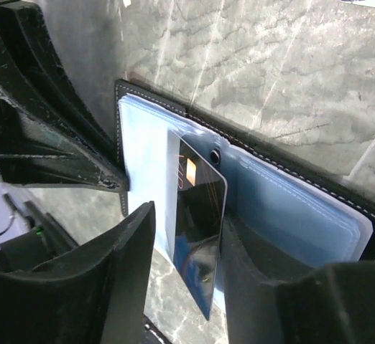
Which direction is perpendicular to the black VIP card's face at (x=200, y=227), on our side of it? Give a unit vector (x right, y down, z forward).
(-0.82, 0.20, -0.53)
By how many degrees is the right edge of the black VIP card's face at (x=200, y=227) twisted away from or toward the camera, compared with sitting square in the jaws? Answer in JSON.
{"direction": "toward", "degrees": 53}
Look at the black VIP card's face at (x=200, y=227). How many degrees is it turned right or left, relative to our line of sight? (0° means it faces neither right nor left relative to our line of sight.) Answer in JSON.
{"direction": "left", "degrees": 57}
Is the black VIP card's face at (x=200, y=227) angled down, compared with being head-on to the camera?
yes
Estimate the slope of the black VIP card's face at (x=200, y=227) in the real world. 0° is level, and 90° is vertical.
9°
